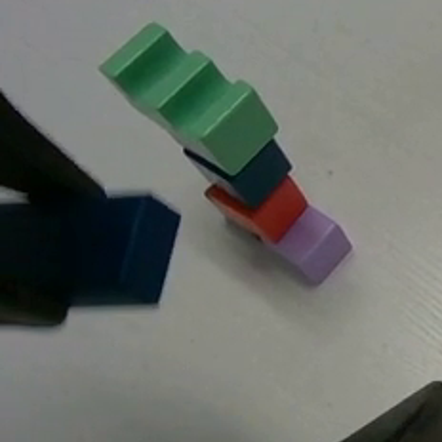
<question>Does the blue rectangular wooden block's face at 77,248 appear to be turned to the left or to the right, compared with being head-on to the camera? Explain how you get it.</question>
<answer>Normal (right, down, forward): (-0.61, -0.41, -0.68)
Result: Left</answer>
